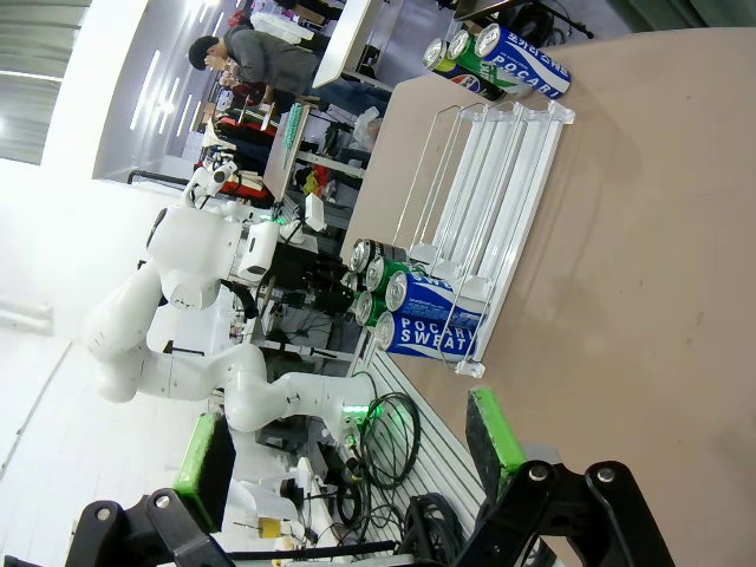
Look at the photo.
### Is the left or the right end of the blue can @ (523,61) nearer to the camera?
Left.

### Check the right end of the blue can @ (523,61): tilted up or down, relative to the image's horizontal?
Down.

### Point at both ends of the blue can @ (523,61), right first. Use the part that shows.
(566,90) and (479,36)

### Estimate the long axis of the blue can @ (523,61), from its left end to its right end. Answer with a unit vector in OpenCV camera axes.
x=0.89, y=0.21, z=0.39

